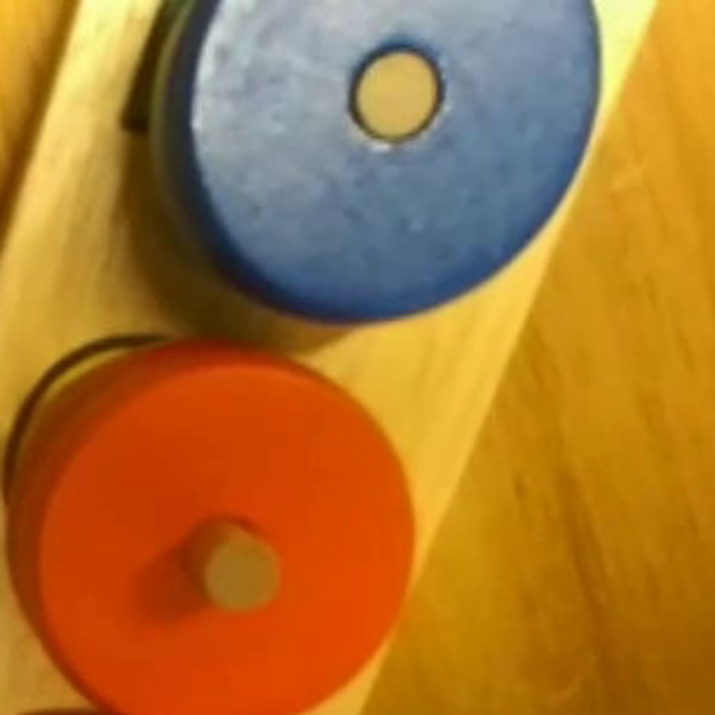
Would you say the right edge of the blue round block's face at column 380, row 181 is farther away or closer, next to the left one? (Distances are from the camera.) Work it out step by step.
Normal (right, down, forward): x=0.27, y=0.09, z=-0.96
Result: Farther away
